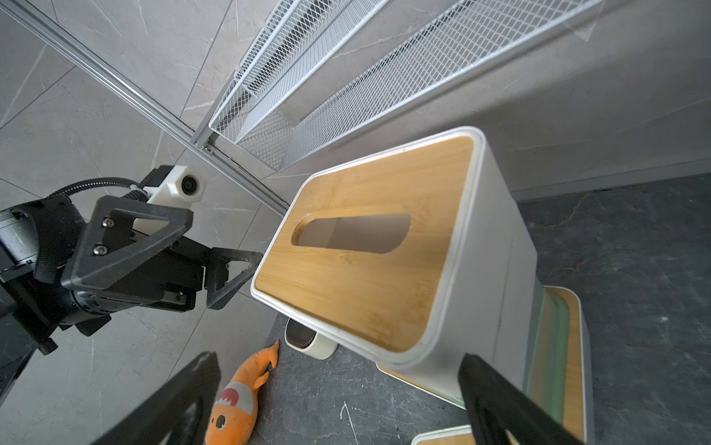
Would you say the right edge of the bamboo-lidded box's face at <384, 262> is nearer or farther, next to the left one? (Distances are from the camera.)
nearer
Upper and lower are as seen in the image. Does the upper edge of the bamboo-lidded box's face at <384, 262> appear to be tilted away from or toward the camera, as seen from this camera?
away
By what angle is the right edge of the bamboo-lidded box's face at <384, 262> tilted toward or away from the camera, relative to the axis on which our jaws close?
41 deg toward
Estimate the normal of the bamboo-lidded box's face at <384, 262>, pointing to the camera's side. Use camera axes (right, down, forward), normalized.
x=-0.62, y=-0.53, z=-0.57
